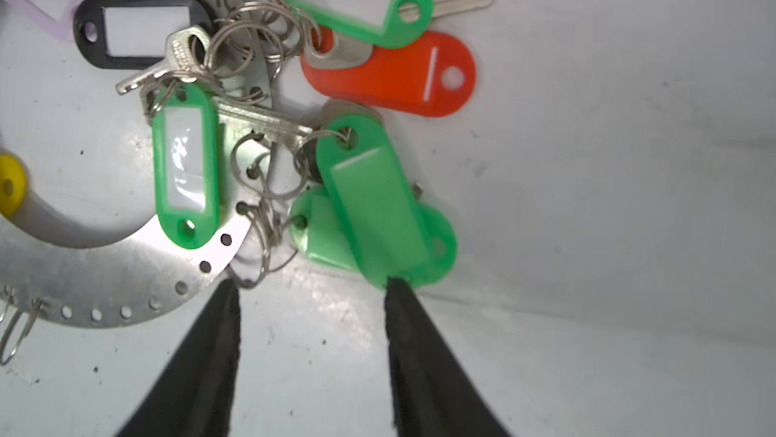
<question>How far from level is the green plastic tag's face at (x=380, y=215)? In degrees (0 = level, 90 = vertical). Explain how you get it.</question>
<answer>Normal (right, down, forward): [0.05, 0.35, -0.93]
Up: [-0.03, 0.40, -0.92]
Result: 5 deg</answer>
